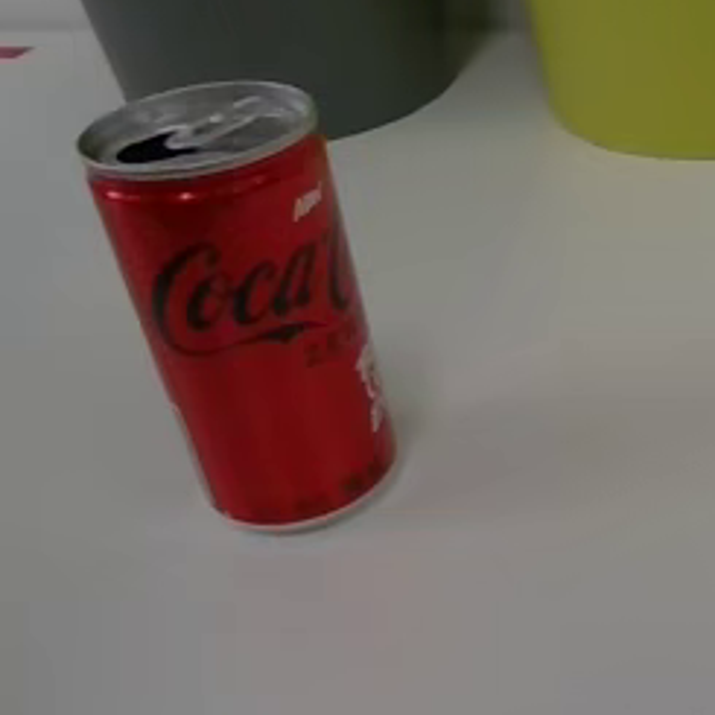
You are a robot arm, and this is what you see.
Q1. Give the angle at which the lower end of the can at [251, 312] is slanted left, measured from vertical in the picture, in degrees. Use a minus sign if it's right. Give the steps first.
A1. Ends: lower [321, 521]; upper [178, 90]
Result: -18

